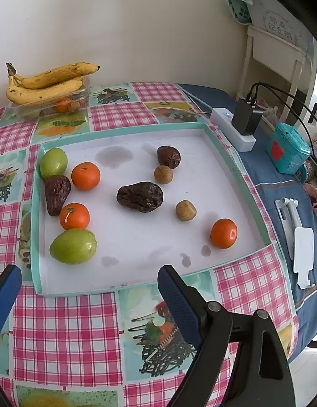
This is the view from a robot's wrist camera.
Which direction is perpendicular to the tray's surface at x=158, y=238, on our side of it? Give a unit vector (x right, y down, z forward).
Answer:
x=0.17, y=-0.52, z=-0.84
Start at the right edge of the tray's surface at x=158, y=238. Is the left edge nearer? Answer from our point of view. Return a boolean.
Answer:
True
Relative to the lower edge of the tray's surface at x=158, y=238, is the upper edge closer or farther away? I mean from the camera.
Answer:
Farther away.
